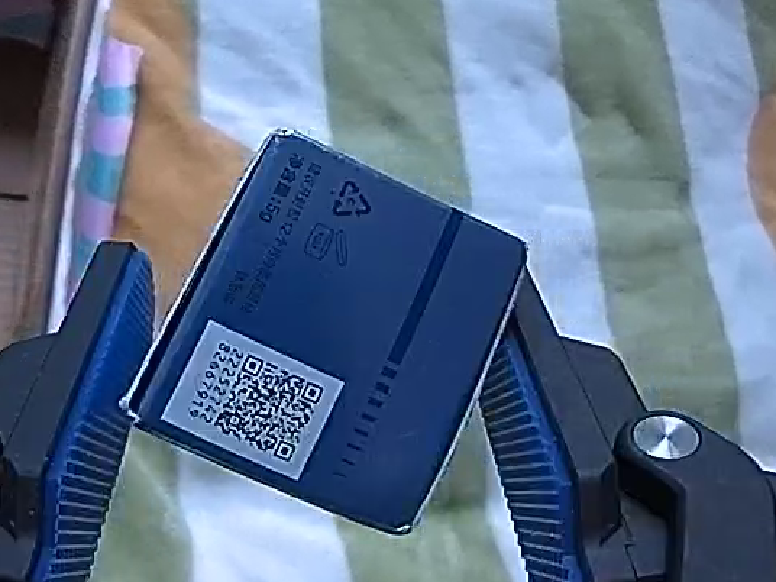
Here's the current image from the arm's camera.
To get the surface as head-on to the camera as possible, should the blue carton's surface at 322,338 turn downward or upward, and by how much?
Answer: turn it down by 2 degrees
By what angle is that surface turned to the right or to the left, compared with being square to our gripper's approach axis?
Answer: right by 5 degrees
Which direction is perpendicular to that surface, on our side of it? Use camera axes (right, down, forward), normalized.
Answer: (0.17, -0.09, -0.98)
